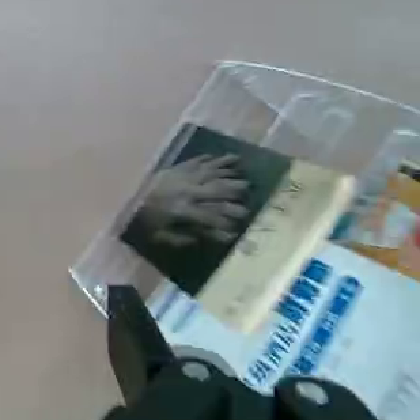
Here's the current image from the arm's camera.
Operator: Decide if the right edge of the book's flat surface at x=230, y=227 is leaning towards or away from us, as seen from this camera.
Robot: Towards
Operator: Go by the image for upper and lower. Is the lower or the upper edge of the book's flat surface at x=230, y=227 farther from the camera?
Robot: Upper
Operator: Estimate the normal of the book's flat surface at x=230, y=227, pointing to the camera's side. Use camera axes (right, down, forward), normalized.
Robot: (-0.56, -0.46, -0.69)
